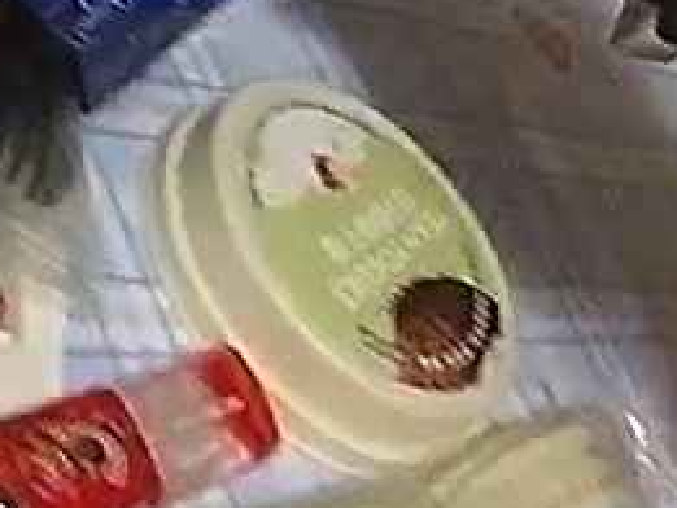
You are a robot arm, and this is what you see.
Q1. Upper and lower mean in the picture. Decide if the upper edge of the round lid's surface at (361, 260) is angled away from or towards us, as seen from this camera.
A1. away from us

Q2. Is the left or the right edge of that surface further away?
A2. the right edge

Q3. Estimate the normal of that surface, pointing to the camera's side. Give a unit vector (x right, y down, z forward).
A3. x=0.62, y=-0.57, z=-0.54

